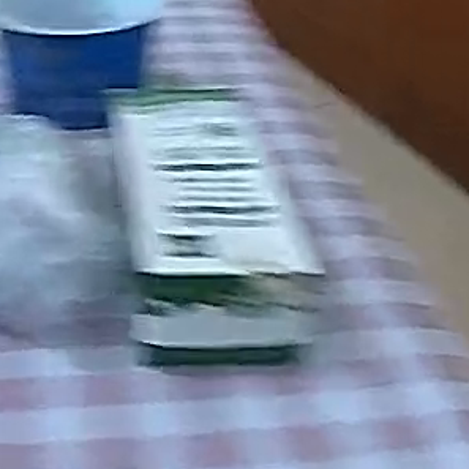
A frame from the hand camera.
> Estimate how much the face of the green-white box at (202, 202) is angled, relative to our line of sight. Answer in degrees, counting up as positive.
58
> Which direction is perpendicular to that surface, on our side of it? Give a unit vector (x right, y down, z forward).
[0.09, -0.83, -0.55]
